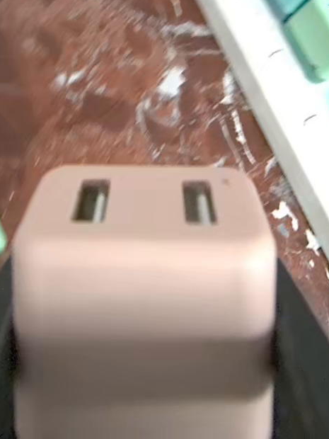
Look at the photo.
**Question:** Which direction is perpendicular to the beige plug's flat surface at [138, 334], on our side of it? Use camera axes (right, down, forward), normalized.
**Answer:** (0.03, 0.53, -0.85)

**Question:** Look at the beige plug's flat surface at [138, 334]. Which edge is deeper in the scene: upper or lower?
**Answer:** Lower

